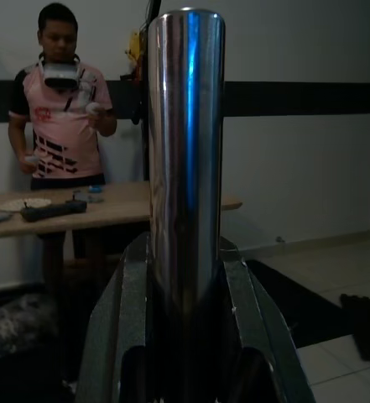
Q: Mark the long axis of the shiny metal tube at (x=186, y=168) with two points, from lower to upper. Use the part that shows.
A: (x=182, y=315) and (x=190, y=8)
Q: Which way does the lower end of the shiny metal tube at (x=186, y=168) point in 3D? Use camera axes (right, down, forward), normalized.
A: [-0.03, 1.00, 0.06]
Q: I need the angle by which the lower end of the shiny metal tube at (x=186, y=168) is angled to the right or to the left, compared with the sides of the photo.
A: Left by 1°
